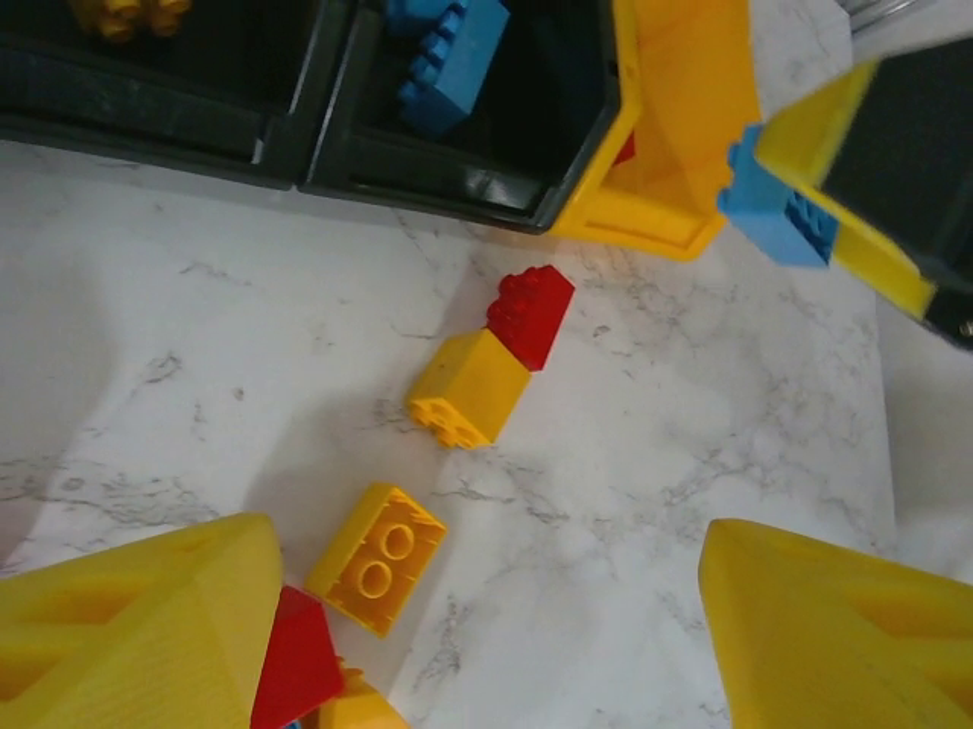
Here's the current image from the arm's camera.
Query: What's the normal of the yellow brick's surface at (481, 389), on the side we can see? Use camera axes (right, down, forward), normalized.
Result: [0.60, -0.10, -0.79]
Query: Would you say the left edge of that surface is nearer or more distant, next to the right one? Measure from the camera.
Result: nearer
